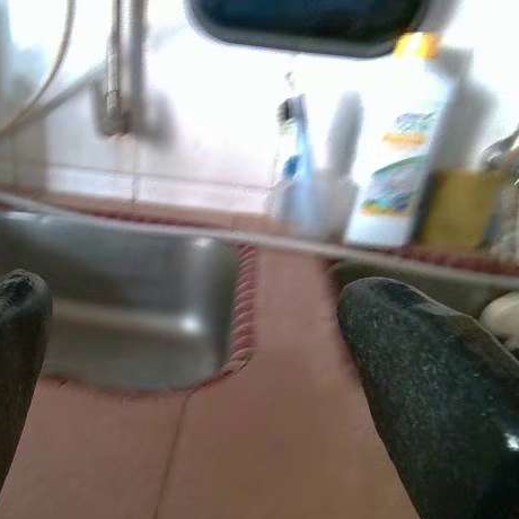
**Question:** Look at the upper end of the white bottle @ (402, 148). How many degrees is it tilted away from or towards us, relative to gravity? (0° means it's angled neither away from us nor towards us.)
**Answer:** Away from us by 2°

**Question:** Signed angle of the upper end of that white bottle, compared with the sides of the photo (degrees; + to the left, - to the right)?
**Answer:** -14

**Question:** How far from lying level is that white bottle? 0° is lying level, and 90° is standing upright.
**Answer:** 87°

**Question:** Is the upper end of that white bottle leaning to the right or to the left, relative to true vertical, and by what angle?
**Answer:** To the left by 1°

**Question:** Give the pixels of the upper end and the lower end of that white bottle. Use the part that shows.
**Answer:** (432, 33) and (377, 248)

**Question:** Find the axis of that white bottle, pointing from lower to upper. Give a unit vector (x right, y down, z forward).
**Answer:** [0.14, -0.93, -0.33]

